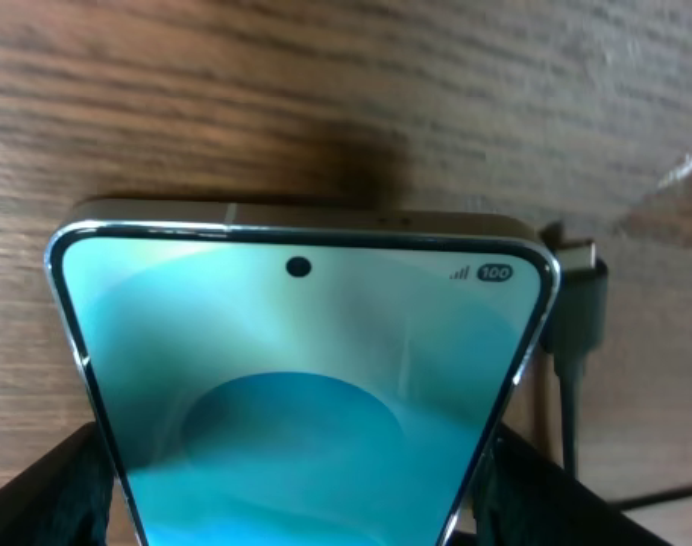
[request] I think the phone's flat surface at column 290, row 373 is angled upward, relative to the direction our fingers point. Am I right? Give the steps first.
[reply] Normal (right, down, forward): [0.05, 0.57, -0.82]
Fingers: [-0.09, -0.44, 0.89]
Result: No.
